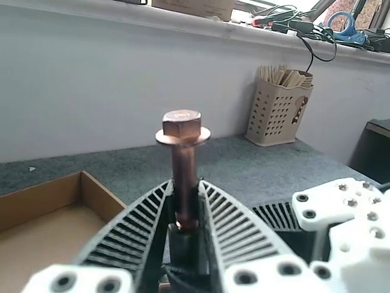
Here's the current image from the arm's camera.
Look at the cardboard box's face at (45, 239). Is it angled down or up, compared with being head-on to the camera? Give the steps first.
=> Normal (right, down, forward): x=0.18, y=-0.88, z=-0.43
Result: Up.
